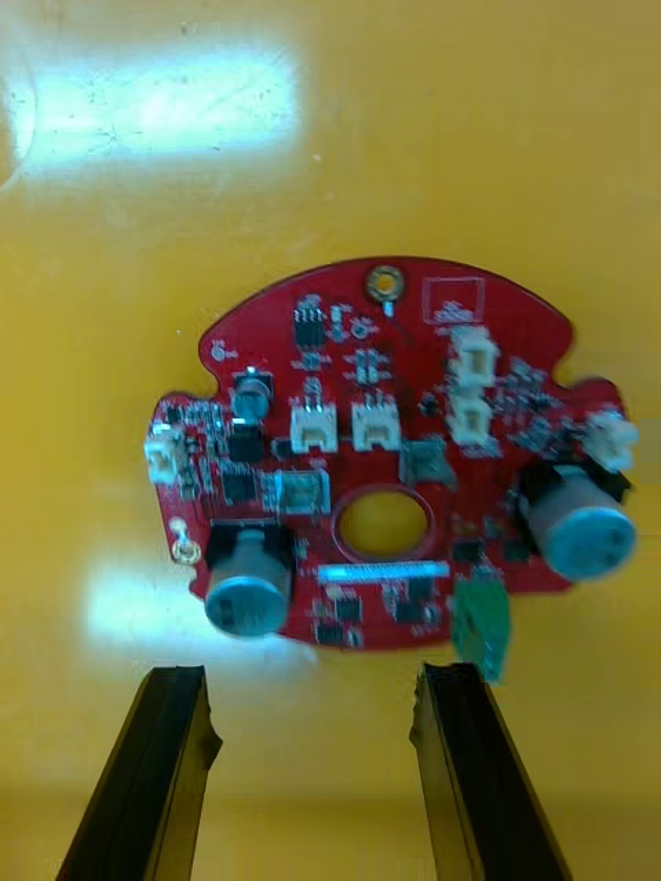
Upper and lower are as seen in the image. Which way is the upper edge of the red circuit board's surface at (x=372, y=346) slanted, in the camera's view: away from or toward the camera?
Toward.
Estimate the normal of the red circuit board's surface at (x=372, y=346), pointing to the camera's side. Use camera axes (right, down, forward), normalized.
(0.02, 0.48, -0.88)
